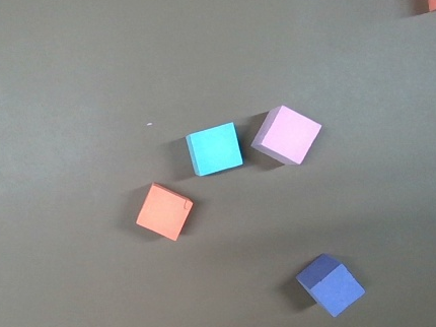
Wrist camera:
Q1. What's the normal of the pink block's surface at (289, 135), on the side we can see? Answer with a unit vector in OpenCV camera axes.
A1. x=0.15, y=0.01, z=-0.99

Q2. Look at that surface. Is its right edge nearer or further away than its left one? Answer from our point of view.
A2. further away

